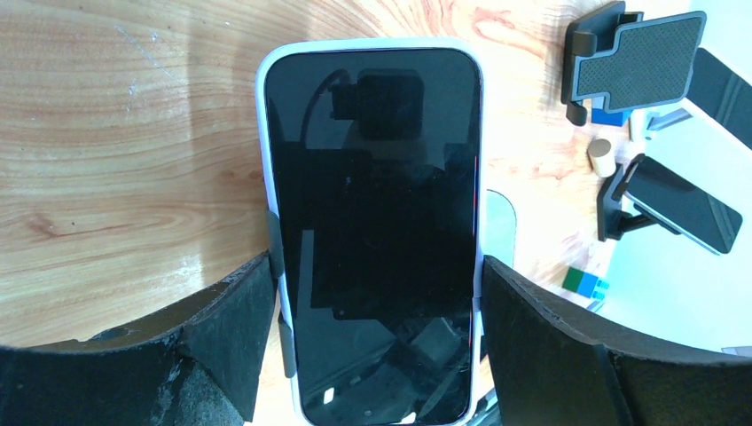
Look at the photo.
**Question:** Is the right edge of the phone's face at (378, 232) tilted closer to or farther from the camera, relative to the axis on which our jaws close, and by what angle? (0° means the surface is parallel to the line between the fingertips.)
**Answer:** Farther by 1°.

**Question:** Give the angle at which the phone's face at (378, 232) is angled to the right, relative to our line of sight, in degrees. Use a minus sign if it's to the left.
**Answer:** 1

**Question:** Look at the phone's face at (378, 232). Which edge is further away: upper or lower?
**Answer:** Lower.

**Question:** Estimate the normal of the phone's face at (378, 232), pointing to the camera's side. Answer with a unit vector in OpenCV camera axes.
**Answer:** [0.01, 0.25, -0.97]

